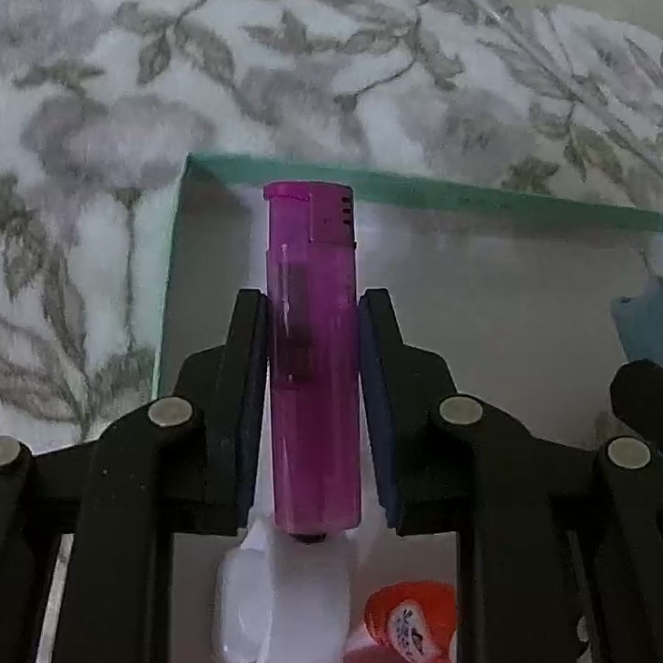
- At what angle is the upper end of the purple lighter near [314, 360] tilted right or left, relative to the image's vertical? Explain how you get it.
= Ends: upper [311, 180]; lower [317, 538]
Result: 1 degree left
